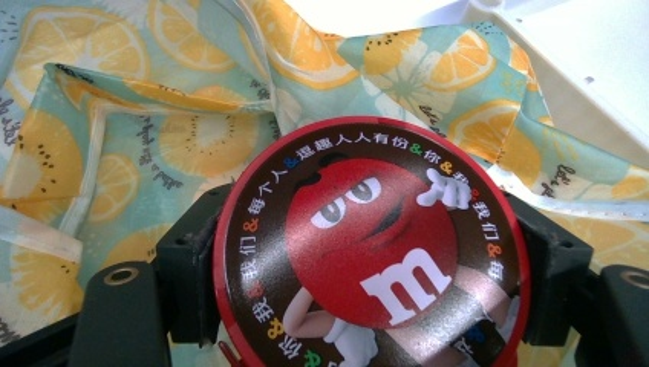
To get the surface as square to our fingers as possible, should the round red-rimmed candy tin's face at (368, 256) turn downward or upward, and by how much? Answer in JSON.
{"turn": "down", "degrees": 38}
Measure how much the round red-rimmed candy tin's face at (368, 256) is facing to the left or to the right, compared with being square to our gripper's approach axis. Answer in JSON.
{"direction": "right", "degrees": 3}
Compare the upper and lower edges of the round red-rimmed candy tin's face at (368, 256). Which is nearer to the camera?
The lower edge
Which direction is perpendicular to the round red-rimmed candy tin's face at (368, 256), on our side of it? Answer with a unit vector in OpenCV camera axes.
[0.05, -0.34, -0.94]
